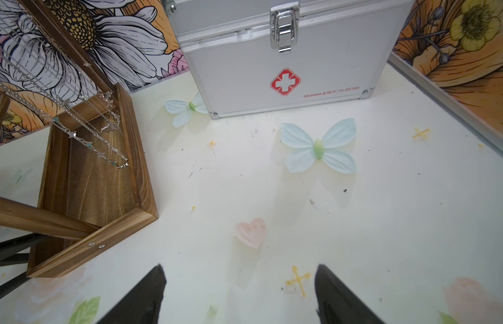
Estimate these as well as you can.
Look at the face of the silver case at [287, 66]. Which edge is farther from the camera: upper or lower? lower
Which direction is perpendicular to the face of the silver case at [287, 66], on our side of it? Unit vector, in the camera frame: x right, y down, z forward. x=-0.02, y=0.86, z=-0.51
